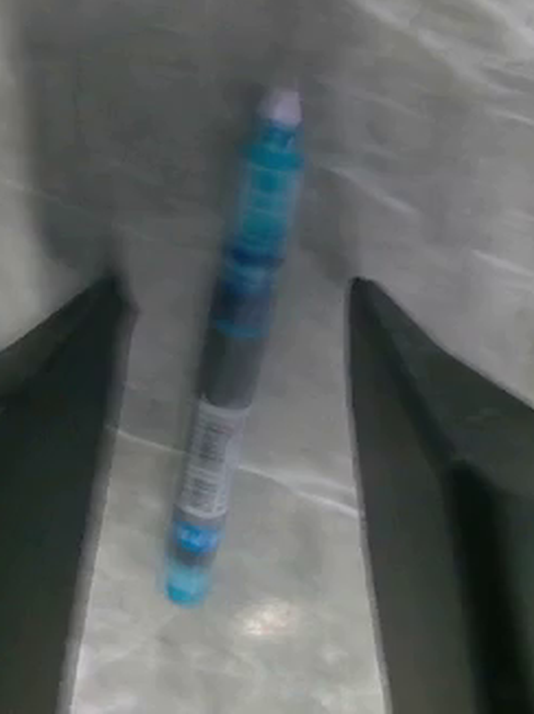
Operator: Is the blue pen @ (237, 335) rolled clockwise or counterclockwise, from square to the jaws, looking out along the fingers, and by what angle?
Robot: clockwise by 12 degrees
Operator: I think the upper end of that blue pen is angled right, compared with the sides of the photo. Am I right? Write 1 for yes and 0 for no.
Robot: 1
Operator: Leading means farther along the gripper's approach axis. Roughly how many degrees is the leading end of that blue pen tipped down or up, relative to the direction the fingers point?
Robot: up by 66 degrees
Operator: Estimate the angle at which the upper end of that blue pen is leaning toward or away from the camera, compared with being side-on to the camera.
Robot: toward by 39 degrees
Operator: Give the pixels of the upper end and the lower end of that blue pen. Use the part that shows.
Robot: (291, 90) and (178, 602)
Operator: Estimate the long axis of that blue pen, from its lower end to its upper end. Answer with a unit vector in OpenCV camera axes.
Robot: x=0.19, y=-0.78, z=-0.59
